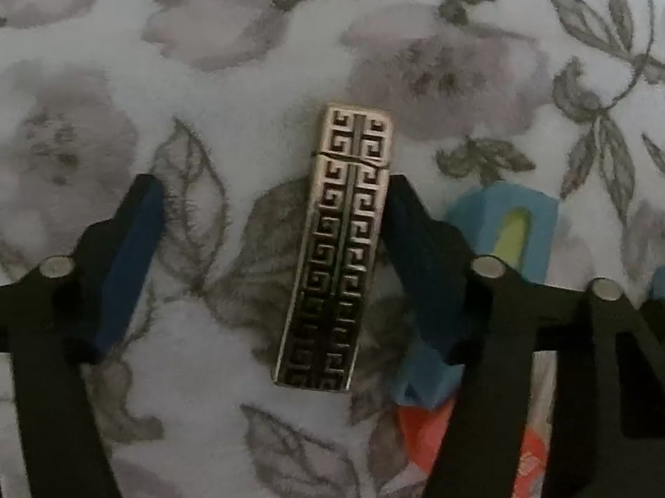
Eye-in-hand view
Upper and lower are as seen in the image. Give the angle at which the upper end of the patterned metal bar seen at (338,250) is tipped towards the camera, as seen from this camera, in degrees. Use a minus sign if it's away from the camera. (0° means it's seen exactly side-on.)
0
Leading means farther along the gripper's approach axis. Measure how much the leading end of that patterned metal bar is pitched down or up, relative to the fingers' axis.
53° up
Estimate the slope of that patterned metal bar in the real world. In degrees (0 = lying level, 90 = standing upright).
0°
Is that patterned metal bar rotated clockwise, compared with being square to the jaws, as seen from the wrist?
yes
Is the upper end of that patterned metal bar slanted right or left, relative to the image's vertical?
right
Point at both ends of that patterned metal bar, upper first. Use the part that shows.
(359,106) and (310,392)
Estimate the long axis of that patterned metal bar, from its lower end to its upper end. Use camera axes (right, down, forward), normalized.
[0.15, -0.99, 0.00]
